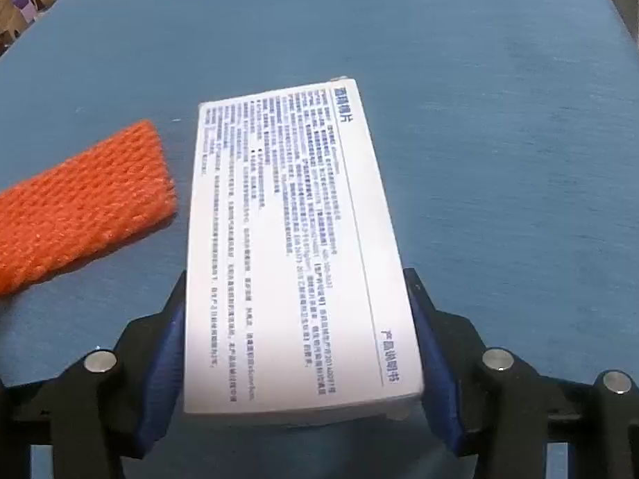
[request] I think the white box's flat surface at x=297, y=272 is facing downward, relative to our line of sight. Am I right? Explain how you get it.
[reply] Normal (right, down, forward): [-0.06, -0.47, -0.88]
Result: No.
